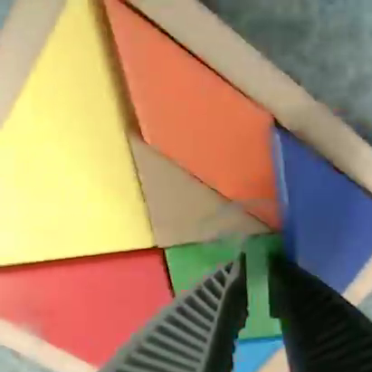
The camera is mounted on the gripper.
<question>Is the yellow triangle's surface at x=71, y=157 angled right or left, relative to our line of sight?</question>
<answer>left</answer>
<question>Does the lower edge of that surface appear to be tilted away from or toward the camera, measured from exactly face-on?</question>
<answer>away from the camera</answer>
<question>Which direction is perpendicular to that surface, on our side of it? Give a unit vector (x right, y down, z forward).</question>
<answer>[-0.22, 0.37, -0.90]</answer>
